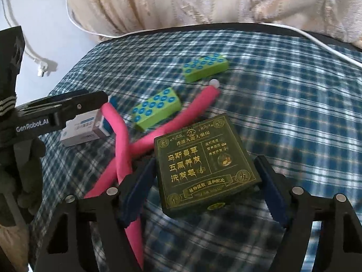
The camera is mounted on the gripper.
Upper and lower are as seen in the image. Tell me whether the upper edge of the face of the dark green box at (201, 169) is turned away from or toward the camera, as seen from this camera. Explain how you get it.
Normal (right, down, forward): (-0.26, -0.64, -0.73)
Result: away

